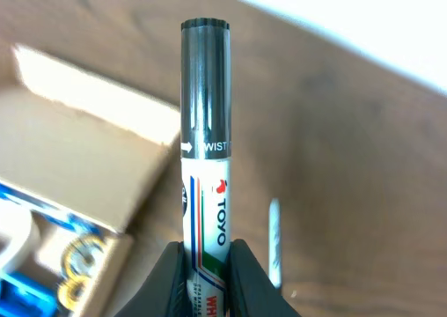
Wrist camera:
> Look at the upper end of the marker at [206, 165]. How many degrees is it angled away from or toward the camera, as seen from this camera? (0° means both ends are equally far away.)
Toward by 7°
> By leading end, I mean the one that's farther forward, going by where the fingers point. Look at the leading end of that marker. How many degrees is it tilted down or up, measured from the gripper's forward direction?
Up by 69°
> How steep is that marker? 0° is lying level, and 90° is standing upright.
20°
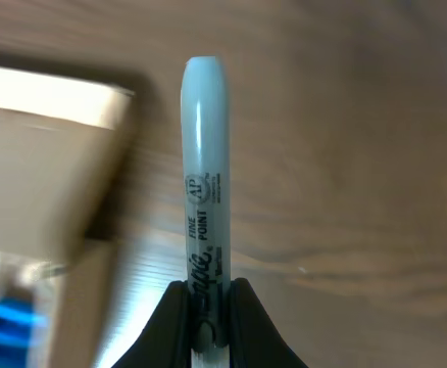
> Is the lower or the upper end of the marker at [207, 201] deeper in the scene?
Lower
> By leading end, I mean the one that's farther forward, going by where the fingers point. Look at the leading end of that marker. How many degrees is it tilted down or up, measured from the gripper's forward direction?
Up by 75°
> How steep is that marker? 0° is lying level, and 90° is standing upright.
8°
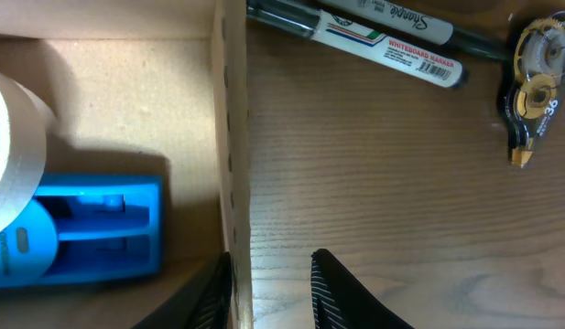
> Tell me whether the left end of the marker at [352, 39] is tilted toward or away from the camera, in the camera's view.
Toward
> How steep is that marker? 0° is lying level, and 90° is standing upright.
2°
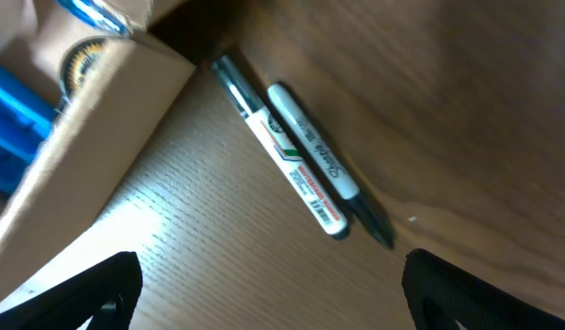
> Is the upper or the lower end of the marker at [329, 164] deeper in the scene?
Lower
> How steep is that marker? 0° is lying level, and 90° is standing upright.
0°
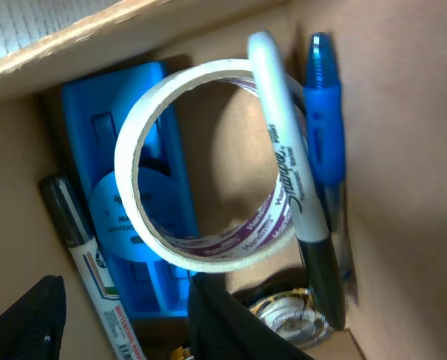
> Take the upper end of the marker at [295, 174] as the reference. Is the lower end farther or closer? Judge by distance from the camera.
Farther
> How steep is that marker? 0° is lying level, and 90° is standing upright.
6°
